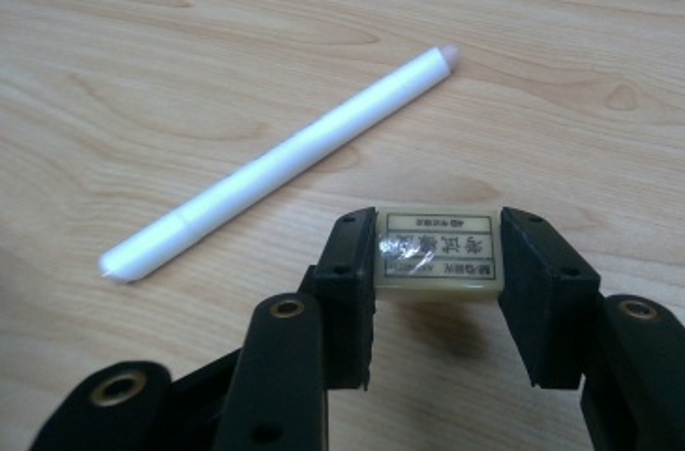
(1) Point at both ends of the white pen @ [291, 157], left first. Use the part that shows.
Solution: [106, 277] and [457, 51]
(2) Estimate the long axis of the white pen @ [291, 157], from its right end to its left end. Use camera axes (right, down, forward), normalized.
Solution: (-0.80, 0.58, -0.16)
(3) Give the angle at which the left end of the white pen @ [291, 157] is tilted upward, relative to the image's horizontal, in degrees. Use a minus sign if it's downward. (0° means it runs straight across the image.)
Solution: -33
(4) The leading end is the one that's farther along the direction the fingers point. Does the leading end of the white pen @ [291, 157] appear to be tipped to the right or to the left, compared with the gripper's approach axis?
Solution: To the right.
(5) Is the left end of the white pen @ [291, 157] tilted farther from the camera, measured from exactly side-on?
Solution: No.
